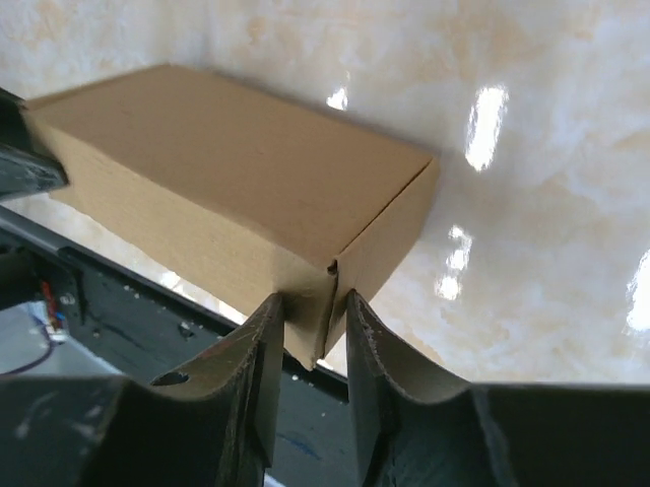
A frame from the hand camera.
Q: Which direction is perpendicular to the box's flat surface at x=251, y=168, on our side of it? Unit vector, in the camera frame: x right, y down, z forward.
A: [0.06, -0.72, -0.69]
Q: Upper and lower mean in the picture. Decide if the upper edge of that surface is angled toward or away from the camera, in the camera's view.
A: Away from the camera
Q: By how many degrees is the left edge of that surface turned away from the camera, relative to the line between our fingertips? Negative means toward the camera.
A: -3
